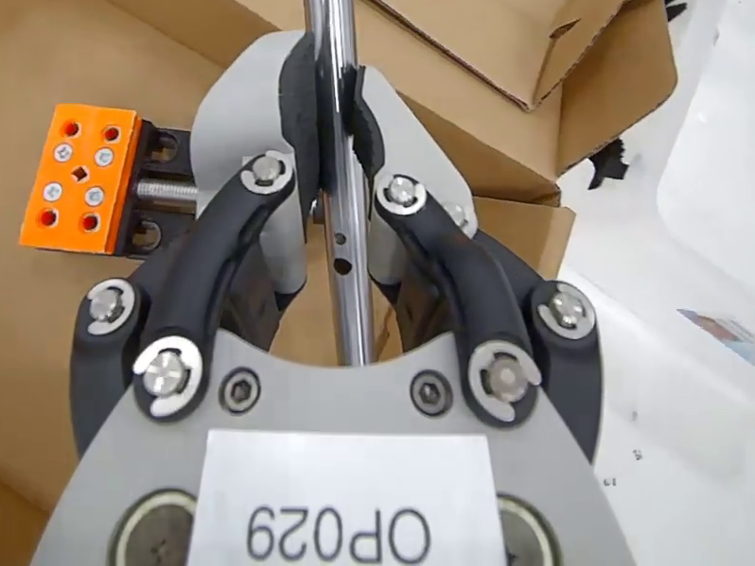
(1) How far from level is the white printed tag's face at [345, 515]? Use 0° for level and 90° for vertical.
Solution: 33°
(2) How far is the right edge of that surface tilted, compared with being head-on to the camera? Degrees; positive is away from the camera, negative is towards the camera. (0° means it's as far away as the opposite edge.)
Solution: 0
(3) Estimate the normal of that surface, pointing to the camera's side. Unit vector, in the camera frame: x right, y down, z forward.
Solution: (0.04, -0.46, -0.89)
